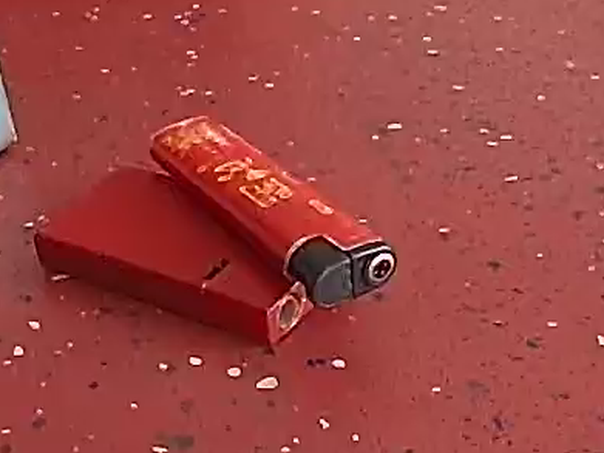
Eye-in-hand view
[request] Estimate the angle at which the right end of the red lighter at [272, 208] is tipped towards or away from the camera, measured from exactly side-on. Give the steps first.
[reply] Ends: right [378, 294]; left [164, 124]
Axis, left to right (right, down, forward): [0.53, 0.43, -0.73]
Result: 50° towards
